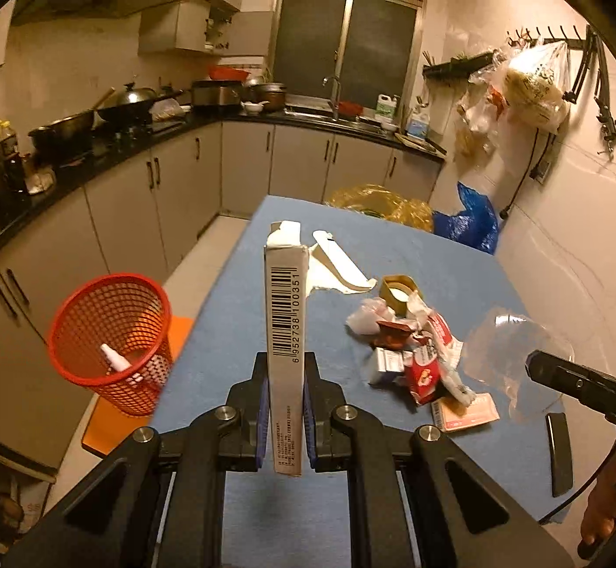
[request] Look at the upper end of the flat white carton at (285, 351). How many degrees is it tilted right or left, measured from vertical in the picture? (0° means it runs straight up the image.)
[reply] 0°
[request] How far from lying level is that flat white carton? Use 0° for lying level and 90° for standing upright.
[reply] 59°
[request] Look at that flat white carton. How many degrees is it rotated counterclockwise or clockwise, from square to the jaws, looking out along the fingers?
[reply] 1° counterclockwise
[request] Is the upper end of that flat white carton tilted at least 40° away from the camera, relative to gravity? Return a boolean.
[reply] false
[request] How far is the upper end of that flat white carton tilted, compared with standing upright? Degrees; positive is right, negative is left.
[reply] -15
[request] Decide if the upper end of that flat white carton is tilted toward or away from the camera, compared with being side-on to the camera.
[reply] toward
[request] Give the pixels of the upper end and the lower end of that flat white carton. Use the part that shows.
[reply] (285, 224) and (286, 476)
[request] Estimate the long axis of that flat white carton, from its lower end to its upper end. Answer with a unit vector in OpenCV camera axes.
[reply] [0.01, -0.98, -0.22]
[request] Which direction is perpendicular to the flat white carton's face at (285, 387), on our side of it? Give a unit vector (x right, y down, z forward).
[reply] [-0.05, 0.19, -0.98]
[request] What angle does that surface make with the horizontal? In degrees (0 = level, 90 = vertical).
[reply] 60°
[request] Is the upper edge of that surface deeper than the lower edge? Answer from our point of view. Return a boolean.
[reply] false
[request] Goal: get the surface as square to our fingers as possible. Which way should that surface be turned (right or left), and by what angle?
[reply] turn it 8° right
